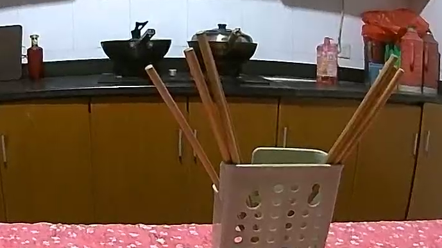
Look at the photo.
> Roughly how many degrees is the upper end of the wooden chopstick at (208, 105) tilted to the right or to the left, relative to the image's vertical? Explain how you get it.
Ends: upper (187, 48); lower (228, 163)
Result: To the left by 20°.
